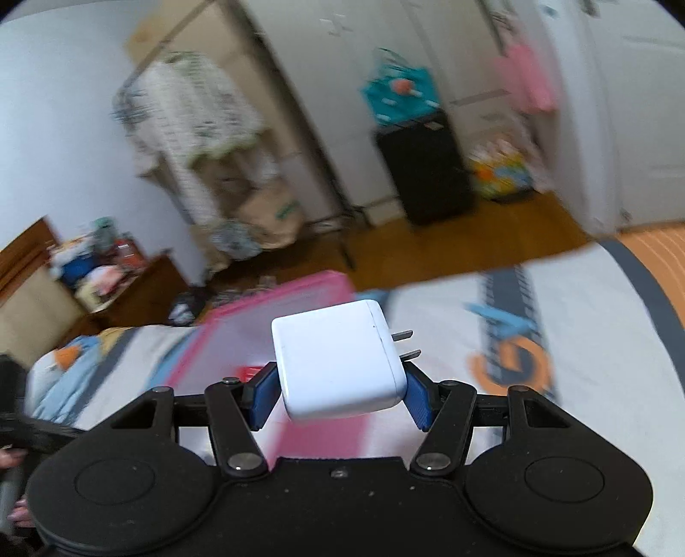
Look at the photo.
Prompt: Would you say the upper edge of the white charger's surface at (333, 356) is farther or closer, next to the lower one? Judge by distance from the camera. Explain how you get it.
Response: Normal (right, down, forward): [-0.05, -0.66, -0.75]
Result: farther

